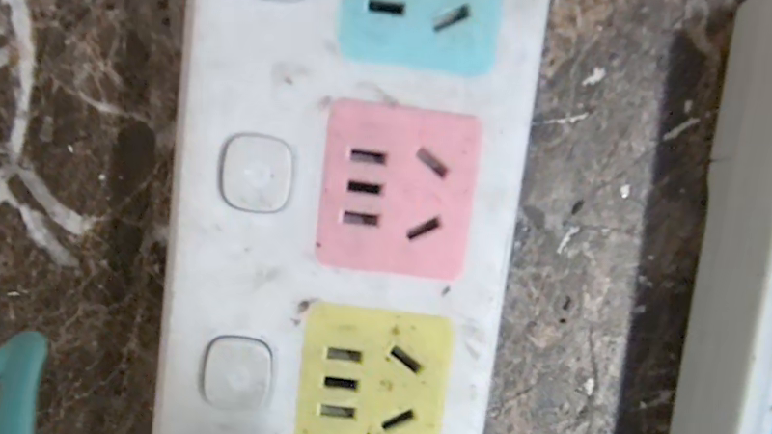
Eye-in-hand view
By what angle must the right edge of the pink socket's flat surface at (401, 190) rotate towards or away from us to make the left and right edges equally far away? Turn it 11 degrees towards us.
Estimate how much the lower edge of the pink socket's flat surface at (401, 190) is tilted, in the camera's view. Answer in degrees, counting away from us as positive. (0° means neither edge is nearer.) -2
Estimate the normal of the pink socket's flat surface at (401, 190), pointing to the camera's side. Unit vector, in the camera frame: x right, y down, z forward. [0.17, 0.00, -0.99]
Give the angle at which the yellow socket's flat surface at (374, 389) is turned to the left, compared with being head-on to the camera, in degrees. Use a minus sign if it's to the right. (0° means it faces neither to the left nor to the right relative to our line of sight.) -8
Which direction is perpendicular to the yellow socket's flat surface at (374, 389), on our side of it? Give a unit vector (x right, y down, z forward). [0.16, 0.01, -0.99]
